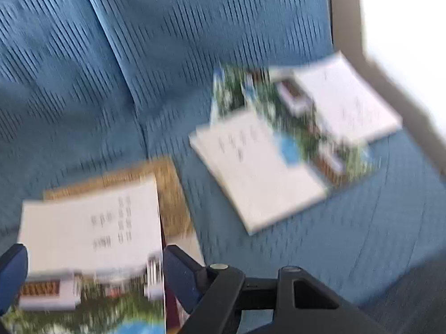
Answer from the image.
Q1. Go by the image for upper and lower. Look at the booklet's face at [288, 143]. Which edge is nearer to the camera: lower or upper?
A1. Lower

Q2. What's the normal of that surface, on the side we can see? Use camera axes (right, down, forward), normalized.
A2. x=-0.12, y=-0.65, z=-0.75

